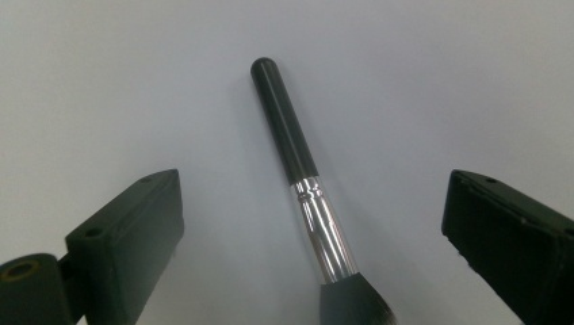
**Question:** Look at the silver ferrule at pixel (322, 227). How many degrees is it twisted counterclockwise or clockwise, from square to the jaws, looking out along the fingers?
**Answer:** Counterclockwise by 23 degrees

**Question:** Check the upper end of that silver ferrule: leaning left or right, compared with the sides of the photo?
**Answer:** Left

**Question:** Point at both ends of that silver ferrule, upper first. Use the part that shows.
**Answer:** (304, 179) and (342, 279)

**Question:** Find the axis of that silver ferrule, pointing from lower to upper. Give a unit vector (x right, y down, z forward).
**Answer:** x=-0.34, y=-0.91, z=0.24

